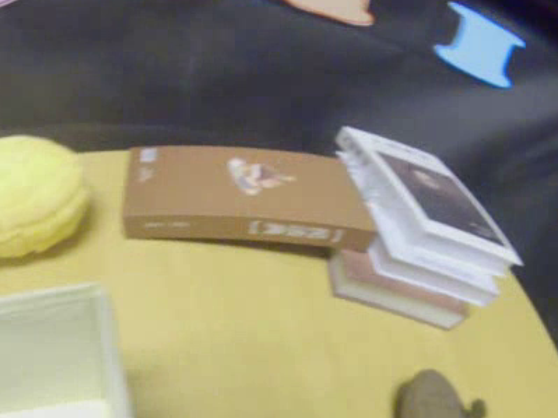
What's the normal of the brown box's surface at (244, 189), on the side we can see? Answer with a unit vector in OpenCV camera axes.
x=0.17, y=-0.77, z=-0.61
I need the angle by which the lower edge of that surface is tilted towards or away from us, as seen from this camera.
towards us by 54°
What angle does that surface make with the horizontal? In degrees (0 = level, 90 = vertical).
8°
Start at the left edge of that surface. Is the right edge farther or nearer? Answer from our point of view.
farther
